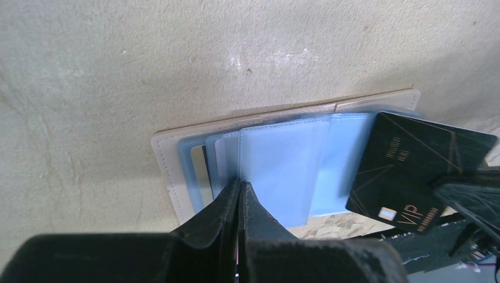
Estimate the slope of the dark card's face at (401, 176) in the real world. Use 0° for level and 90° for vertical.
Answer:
55°
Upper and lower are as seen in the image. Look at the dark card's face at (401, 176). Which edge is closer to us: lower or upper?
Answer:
Upper
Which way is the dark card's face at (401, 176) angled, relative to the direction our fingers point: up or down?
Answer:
Up
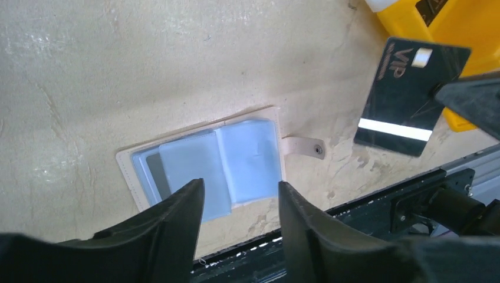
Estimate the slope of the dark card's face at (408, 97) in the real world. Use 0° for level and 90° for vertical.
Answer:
39°
